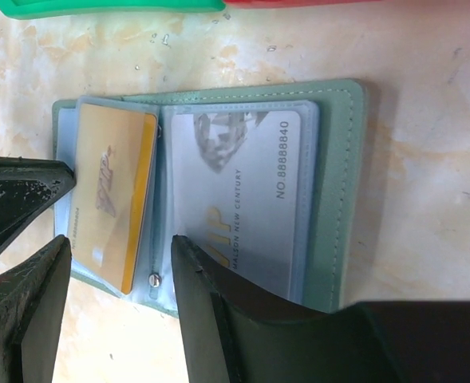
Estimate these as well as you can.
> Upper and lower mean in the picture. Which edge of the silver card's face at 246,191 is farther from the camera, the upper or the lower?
lower
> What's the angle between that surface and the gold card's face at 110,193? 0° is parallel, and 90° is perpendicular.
3 degrees
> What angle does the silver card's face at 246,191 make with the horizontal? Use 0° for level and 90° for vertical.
2 degrees
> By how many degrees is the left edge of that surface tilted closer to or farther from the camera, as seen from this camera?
26 degrees farther
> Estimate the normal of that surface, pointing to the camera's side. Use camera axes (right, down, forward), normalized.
[-0.46, 0.14, -0.87]
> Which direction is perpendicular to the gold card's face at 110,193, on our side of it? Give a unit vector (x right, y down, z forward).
[-0.48, 0.09, -0.87]
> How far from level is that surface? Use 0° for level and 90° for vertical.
4 degrees
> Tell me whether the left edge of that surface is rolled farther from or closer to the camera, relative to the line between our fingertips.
farther
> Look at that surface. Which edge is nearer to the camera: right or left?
right
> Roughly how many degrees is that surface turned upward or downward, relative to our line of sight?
8 degrees down
